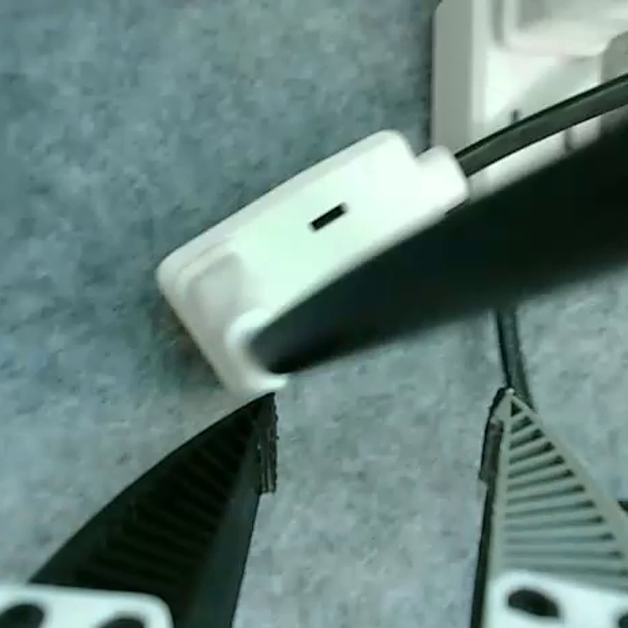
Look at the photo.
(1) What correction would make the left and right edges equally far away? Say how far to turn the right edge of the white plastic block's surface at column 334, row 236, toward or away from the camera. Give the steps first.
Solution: Normal (right, down, forward): (0.28, 0.03, -0.96)
Result: turn it 18° toward the camera
